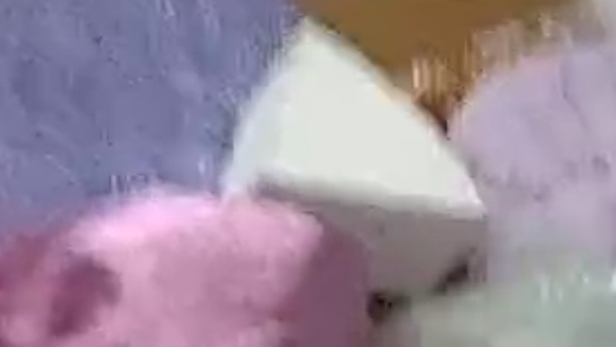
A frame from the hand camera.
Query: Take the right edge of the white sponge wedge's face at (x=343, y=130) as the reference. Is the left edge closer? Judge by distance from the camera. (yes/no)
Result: yes
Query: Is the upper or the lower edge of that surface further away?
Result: the upper edge
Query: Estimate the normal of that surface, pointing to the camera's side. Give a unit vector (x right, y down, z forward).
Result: (0.33, -0.69, -0.65)
